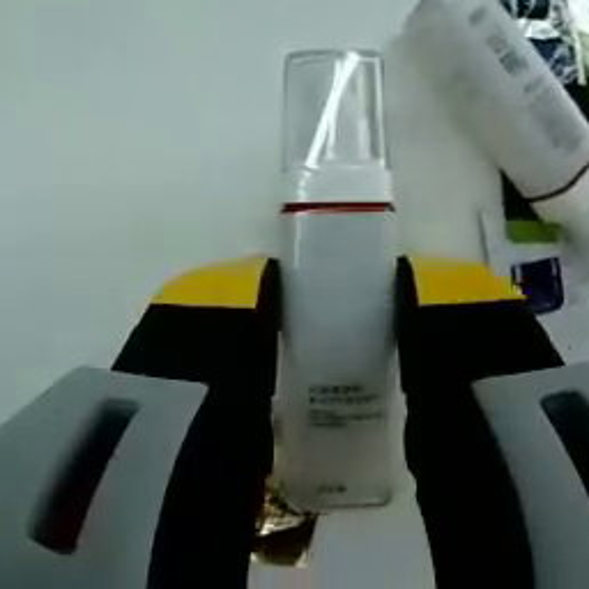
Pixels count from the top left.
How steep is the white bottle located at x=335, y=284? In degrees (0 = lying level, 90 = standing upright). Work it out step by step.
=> Ends: upper x=333, y=51; lower x=335, y=510
Axis, lower to upper (right, down, forward): x=0.01, y=-1.00, z=-0.06
Up: x=0.14, y=0.07, z=-0.99
Result: 0 degrees
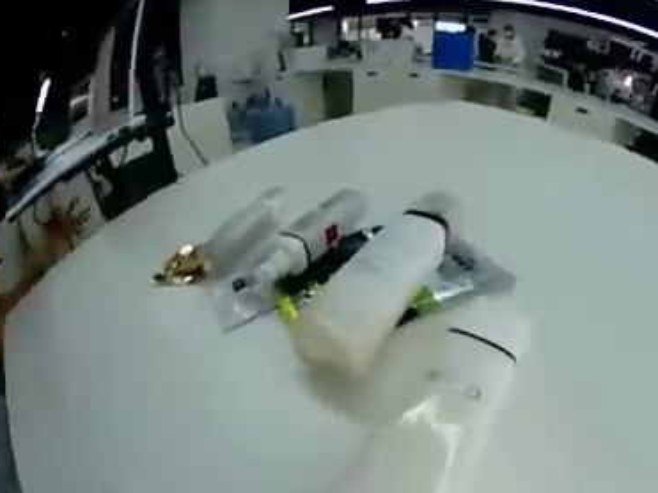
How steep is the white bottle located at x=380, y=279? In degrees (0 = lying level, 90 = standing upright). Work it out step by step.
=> Ends: upper x=451, y=197; lower x=314, y=366
Axis, lower to upper (right, down, forward): x=0.55, y=-0.55, z=0.62
Up: x=-0.13, y=-0.86, z=-0.50
Result: 5 degrees
